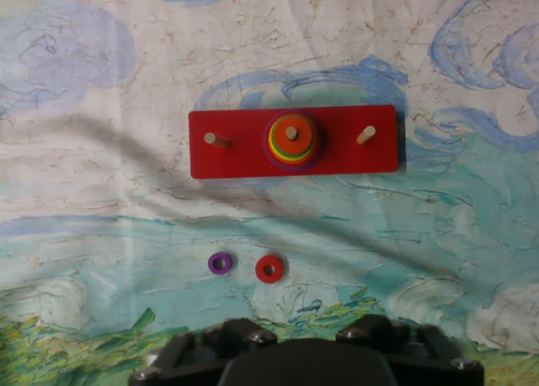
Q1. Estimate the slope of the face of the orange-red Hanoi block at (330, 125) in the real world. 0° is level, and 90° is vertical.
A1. 0 deg

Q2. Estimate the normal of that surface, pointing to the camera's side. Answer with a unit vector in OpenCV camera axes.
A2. x=-0.09, y=-0.03, z=-1.00

